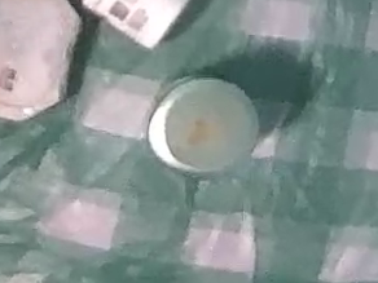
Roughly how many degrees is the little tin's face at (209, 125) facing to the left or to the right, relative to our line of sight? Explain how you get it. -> Normal (right, down, forward): x=0.08, y=0.06, z=-1.00
Result: to the right by 6°
